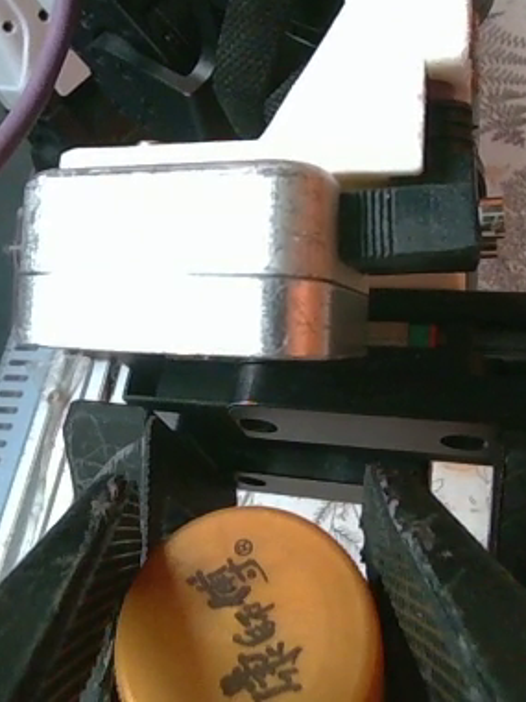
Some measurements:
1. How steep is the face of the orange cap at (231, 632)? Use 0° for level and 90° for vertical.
11°
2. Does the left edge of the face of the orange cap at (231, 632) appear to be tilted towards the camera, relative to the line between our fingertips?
no
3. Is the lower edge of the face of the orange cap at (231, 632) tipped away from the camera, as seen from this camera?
no
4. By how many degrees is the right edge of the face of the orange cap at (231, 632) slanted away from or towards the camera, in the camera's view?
11° towards the camera
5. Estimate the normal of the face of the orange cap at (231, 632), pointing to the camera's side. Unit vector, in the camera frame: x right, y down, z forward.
x=-0.15, y=-0.62, z=-0.77
